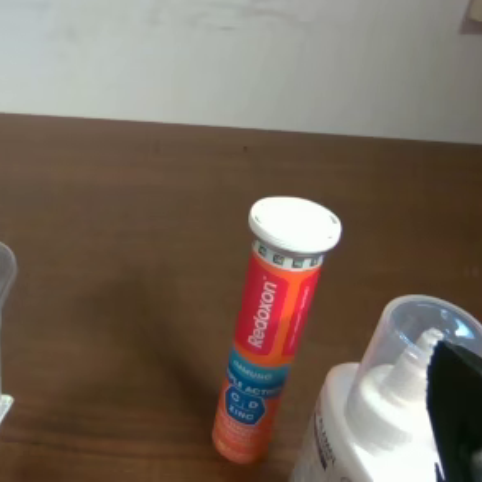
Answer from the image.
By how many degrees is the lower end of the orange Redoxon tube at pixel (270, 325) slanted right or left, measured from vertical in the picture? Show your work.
Ends: lower (231, 461); upper (306, 199)
Result: left by 16 deg
